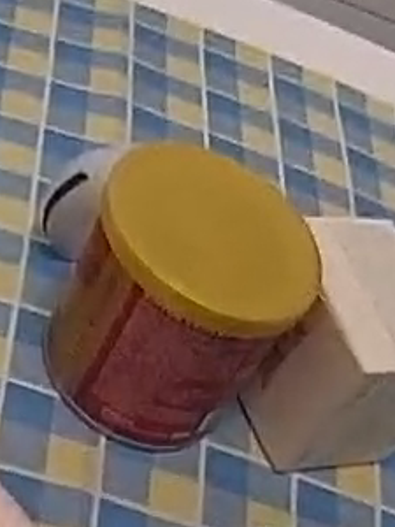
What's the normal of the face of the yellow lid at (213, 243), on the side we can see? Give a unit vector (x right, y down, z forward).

(0.40, -0.60, -0.69)

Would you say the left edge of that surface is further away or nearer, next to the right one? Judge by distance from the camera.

nearer

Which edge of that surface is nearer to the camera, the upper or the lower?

lower

